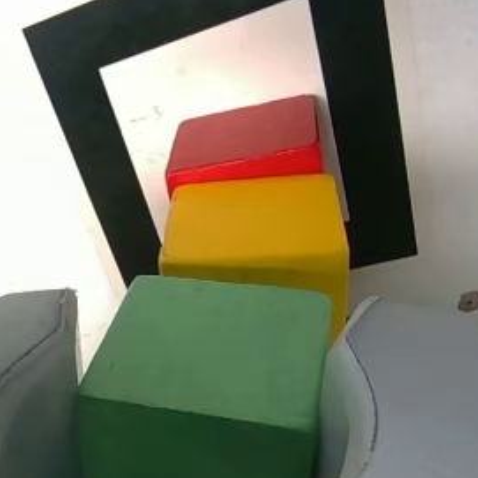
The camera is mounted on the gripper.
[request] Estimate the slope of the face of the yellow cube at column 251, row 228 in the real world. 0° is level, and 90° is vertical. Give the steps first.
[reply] Normal (right, down, forward): (-0.10, -0.86, -0.50)
Up: (-0.02, 0.47, -0.88)
Result: 88°
